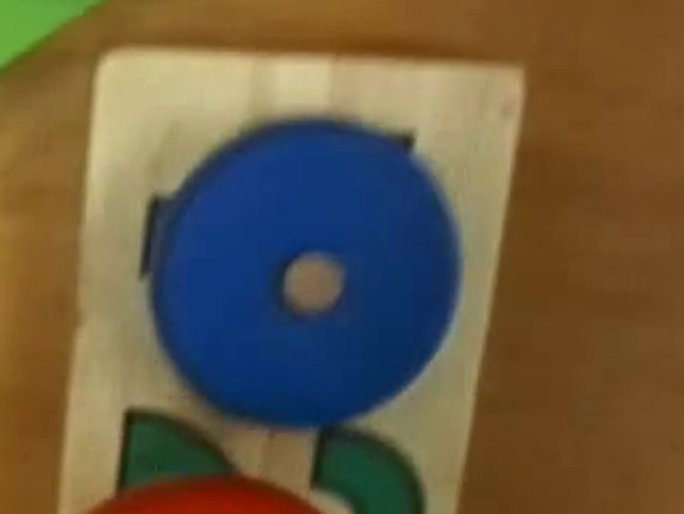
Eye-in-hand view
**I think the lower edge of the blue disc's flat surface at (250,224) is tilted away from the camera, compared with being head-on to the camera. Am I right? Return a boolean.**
True

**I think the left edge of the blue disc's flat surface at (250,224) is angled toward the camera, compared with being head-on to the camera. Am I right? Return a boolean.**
True

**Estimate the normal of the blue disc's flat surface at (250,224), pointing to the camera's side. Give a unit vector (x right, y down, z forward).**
[0.21, 0.17, -0.96]

